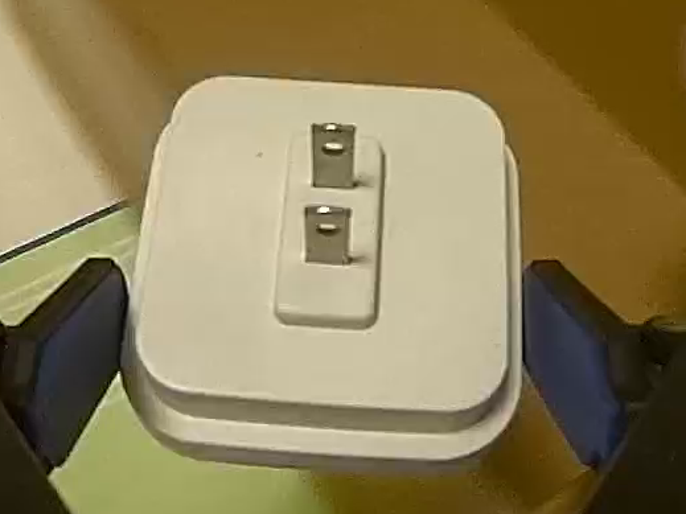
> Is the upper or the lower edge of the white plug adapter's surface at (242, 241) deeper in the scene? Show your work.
Normal (right, down, forward): x=0.03, y=-0.42, z=-0.91
Result: Upper
